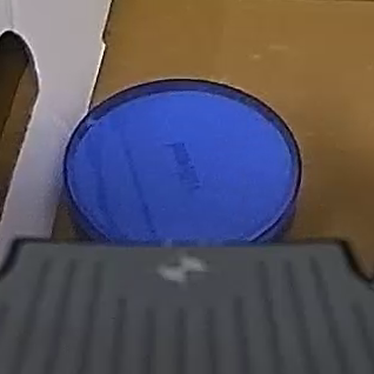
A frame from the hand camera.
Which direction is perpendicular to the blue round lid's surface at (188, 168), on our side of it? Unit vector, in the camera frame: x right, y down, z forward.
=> (0.00, -0.52, -0.86)
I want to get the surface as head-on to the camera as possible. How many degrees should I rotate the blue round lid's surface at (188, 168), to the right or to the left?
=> 0 degrees.
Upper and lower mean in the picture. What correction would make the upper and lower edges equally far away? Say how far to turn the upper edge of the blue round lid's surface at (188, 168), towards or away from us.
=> Turn it towards us by 32 degrees.
